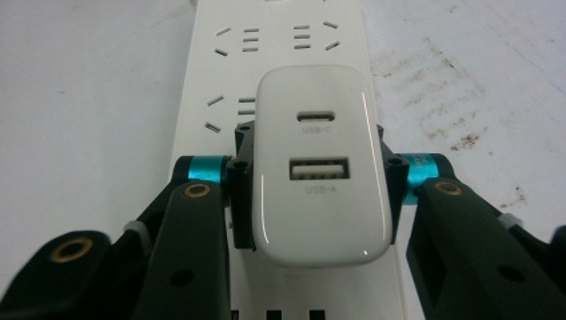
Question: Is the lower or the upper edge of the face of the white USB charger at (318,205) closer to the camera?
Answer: Lower

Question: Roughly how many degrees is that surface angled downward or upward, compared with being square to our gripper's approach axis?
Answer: Up by 45°

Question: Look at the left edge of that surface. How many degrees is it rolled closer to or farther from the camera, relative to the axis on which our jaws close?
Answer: Farther by 3°

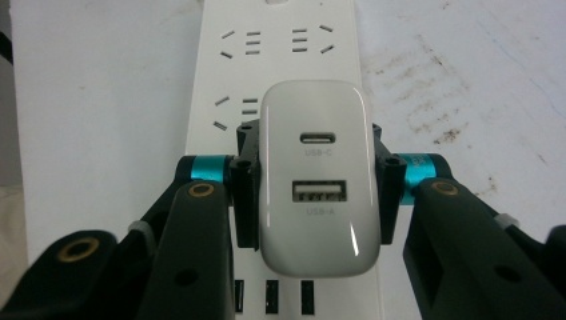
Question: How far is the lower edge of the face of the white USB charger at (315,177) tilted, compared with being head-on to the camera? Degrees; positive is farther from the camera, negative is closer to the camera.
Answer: -11

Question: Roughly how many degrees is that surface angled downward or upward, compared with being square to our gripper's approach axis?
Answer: Up by 33°

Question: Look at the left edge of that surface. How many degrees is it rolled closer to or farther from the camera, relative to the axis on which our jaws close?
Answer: Farther by 3°

